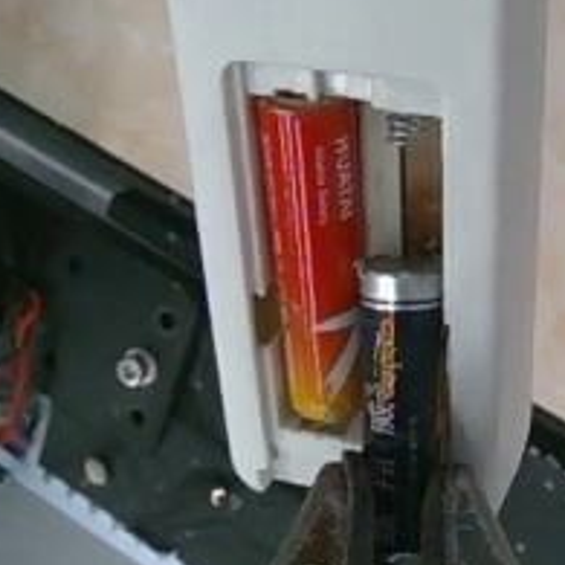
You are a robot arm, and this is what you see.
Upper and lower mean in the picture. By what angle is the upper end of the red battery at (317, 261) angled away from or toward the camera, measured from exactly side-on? 34 deg toward
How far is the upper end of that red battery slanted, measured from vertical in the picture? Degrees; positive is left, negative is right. 3
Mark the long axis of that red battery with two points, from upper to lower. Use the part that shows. (308, 92) and (326, 428)
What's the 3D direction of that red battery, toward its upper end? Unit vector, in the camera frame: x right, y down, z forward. x=-0.06, y=-0.83, z=-0.56
